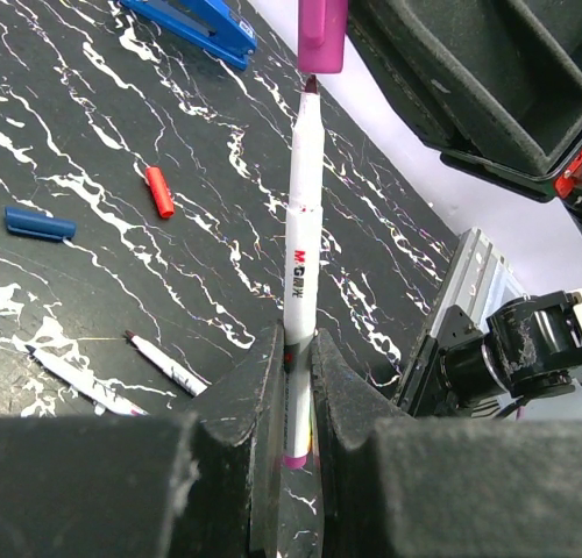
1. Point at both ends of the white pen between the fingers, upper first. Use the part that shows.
x=310, y=75 and x=293, y=468
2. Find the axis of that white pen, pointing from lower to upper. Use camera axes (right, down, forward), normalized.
x=0.03, y=-0.89, z=-0.45
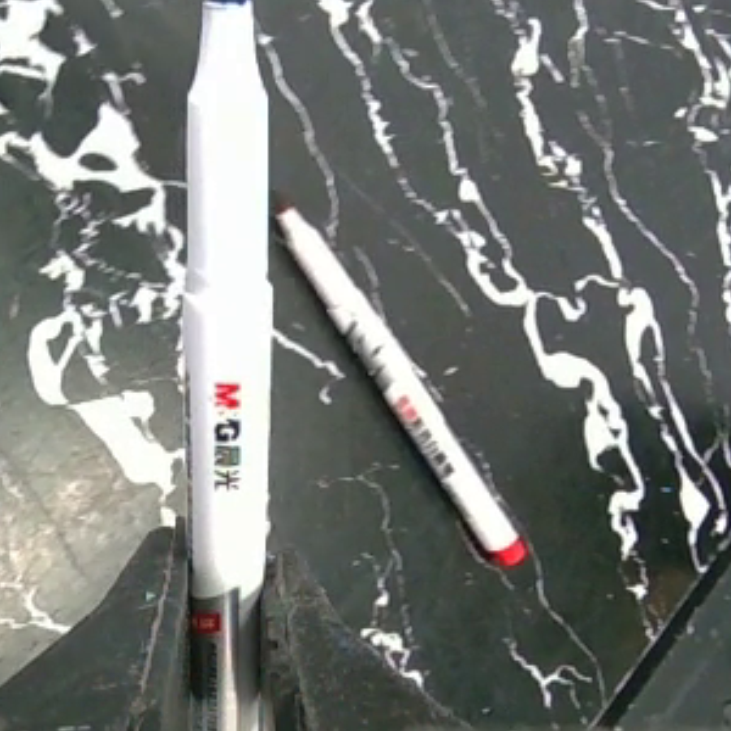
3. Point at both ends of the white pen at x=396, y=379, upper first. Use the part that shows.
x=277, y=198 and x=516, y=563
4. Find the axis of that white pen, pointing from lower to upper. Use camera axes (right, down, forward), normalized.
x=-0.53, y=-0.79, z=-0.31
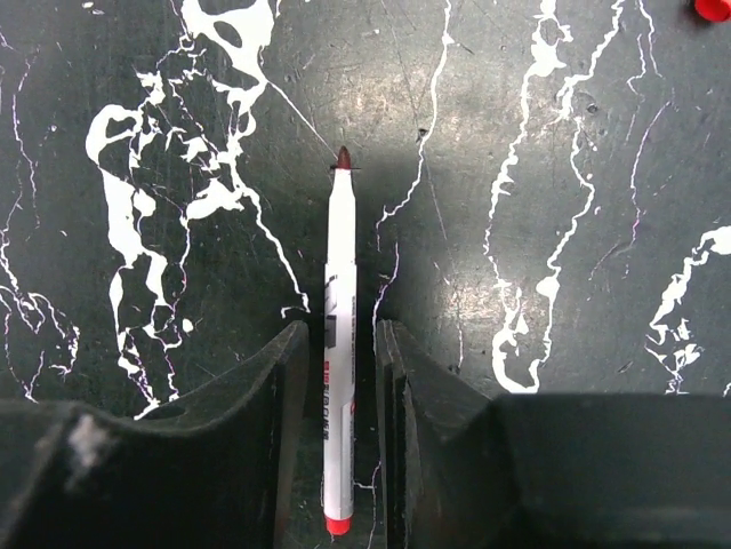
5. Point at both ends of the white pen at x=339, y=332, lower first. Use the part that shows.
x=336, y=534 and x=342, y=146
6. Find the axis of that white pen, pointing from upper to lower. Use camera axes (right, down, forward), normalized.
x=-0.03, y=0.98, z=0.22
